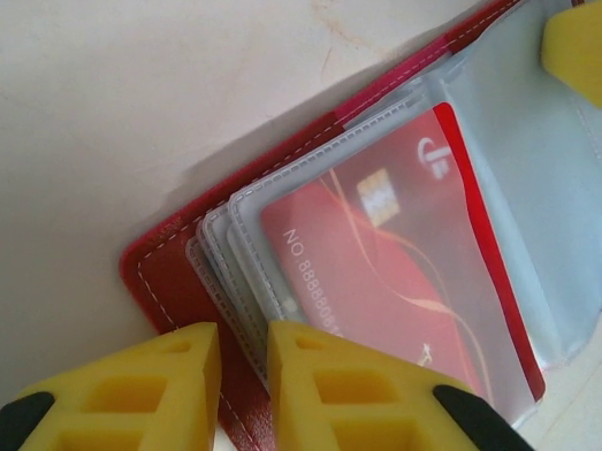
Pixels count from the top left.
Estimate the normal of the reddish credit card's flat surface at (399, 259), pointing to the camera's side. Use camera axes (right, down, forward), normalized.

x=0.53, y=0.15, z=-0.84

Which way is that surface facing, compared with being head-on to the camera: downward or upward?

downward

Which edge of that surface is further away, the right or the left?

the right edge

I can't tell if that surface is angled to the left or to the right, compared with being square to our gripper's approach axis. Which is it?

to the right

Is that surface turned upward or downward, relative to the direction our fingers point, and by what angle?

upward by 22°

